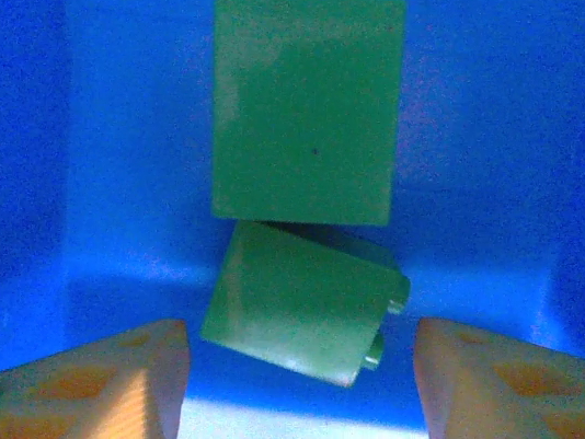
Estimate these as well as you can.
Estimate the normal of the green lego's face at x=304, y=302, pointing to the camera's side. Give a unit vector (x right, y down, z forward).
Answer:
[-0.08, 0.19, -0.98]
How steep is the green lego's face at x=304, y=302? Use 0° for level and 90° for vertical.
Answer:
5 degrees
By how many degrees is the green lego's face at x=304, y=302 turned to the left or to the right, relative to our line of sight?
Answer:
Left by 3 degrees
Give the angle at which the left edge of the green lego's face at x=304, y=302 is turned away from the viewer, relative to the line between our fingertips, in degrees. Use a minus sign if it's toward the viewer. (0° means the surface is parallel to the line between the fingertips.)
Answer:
4
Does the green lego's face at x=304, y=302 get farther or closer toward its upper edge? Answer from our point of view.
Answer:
Closer
